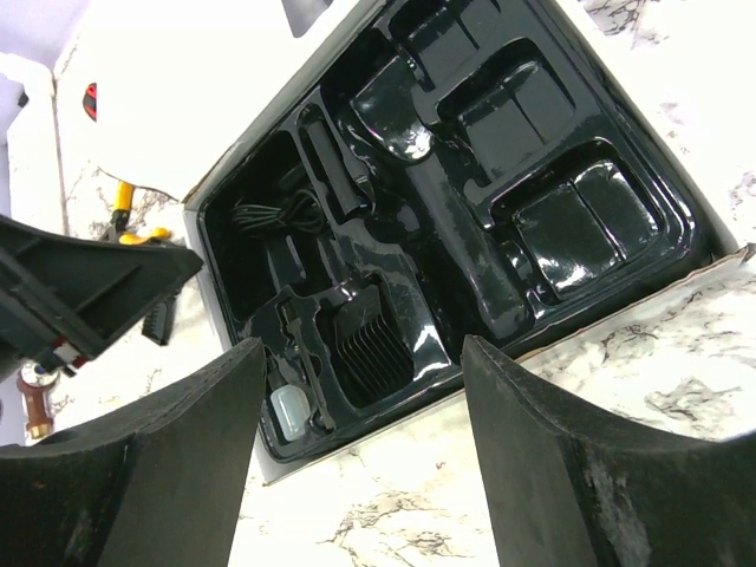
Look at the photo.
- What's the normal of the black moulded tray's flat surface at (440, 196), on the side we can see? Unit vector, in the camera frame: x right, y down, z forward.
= [-0.61, -0.03, -0.79]
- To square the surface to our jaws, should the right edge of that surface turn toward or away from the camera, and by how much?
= turn it 37° away from the camera
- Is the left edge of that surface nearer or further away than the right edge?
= further away
